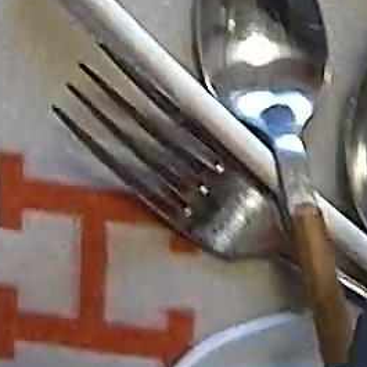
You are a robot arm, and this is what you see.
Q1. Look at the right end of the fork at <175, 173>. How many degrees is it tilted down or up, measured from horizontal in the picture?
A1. 39 degrees down.

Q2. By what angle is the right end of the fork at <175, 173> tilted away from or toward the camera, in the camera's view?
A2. 5 degrees toward.

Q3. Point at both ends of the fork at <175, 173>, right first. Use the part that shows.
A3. <287, 260> and <67, 81>

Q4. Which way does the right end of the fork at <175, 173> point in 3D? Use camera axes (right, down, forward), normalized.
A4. (0.78, 0.62, -0.07)

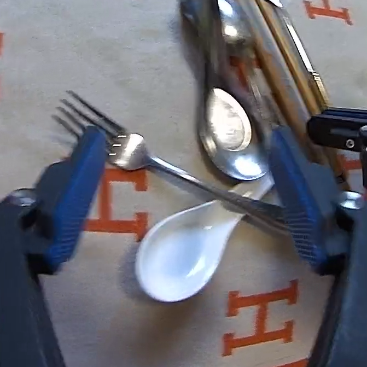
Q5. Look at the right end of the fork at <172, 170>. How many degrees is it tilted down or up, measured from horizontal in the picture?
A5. 28 degrees down.

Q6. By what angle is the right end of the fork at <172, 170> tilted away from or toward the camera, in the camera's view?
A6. 5 degrees away.

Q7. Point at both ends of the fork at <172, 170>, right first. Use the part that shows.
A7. <290, 225> and <59, 103>

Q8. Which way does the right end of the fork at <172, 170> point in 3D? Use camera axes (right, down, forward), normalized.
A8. (0.88, 0.46, 0.13)

